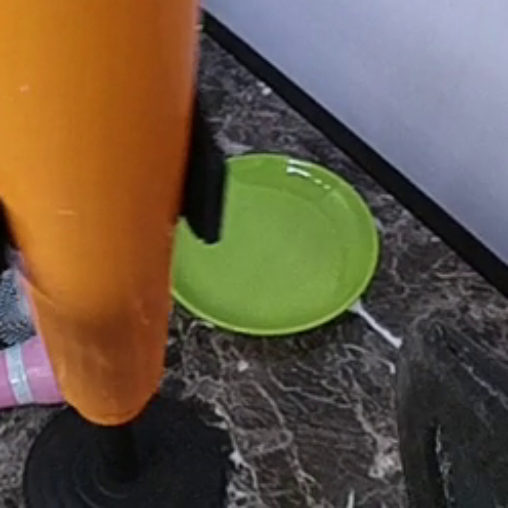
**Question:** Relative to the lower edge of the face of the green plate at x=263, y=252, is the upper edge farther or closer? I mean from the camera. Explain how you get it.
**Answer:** Normal (right, down, forward): (0.05, -0.57, -0.82)
Result: farther

